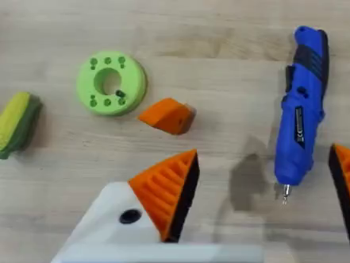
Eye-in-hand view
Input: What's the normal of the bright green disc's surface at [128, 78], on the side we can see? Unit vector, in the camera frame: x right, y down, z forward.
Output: x=-0.30, y=-0.13, z=-0.95
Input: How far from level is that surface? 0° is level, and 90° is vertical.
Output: 0 degrees
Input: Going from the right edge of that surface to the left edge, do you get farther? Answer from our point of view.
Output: Yes
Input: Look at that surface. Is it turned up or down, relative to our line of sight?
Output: Up
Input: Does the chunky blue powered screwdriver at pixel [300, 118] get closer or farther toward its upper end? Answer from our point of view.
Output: Farther
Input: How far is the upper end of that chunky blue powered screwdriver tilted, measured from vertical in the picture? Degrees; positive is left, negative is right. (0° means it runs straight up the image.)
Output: -11
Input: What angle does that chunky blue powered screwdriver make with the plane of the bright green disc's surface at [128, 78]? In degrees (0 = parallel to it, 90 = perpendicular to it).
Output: 3 degrees
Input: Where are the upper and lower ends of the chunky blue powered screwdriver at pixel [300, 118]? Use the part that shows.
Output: [317, 27] and [284, 203]
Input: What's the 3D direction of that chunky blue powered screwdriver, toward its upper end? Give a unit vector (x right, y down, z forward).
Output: x=0.23, y=-0.97, z=0.11
